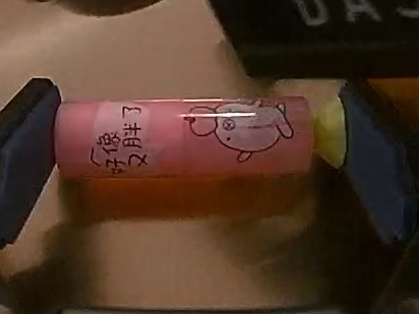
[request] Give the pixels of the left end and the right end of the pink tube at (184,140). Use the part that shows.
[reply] (55,139) and (313,136)
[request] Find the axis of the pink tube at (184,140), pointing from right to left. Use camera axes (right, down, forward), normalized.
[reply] [-1.00, 0.02, -0.04]
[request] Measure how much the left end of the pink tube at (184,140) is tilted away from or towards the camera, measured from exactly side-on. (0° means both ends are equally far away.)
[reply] 0 degrees
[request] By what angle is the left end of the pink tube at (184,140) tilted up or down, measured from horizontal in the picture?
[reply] 1 degree down
